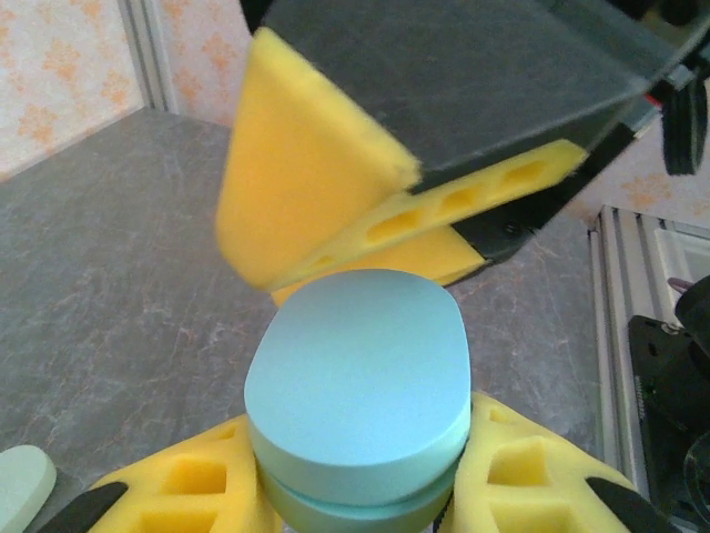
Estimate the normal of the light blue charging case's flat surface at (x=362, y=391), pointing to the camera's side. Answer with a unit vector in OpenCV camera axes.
(-0.03, -0.83, -0.56)
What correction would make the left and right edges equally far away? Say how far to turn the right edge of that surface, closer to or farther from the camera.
turn it farther from the camera by 1 degree
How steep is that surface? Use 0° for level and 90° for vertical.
11 degrees
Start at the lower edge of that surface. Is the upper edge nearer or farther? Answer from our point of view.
farther
